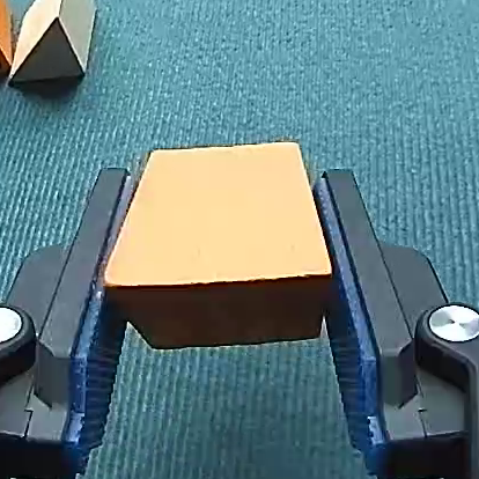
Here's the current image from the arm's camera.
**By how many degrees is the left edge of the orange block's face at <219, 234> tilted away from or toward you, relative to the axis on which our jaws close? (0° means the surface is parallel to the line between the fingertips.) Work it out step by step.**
Normal (right, down, forward): (-0.06, -0.81, -0.59)
Line between the fingertips: (1.00, 0.00, 0.01)
Result: away by 4°

